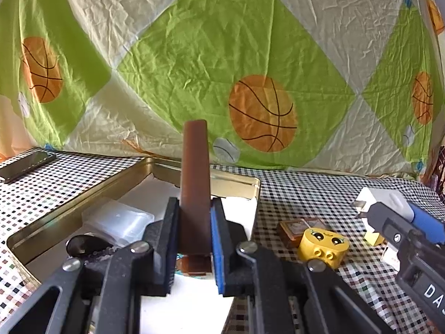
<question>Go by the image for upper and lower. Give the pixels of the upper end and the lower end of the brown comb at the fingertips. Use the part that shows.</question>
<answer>x=195, y=119 and x=194, y=254</answer>
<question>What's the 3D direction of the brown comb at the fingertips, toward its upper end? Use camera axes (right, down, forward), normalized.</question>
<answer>x=-0.06, y=-0.82, z=0.57</answer>
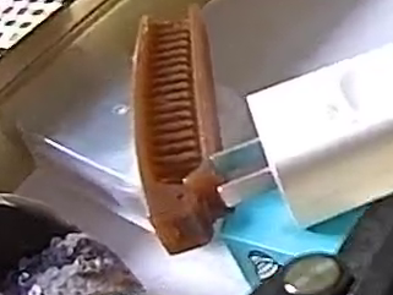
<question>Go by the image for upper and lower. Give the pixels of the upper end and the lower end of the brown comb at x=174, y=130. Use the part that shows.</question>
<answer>x=170, y=7 and x=187, y=252</answer>
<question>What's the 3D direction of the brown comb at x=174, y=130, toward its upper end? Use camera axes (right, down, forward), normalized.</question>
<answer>x=-0.05, y=-0.64, z=0.77</answer>
